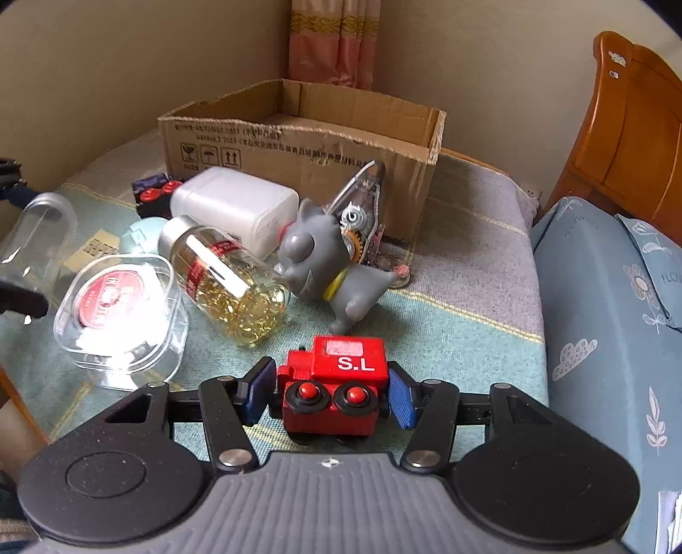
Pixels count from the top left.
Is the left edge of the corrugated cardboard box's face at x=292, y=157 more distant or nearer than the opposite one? more distant
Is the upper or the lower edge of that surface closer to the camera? the upper edge
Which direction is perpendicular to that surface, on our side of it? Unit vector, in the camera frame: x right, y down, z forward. x=-0.31, y=0.63, z=-0.72
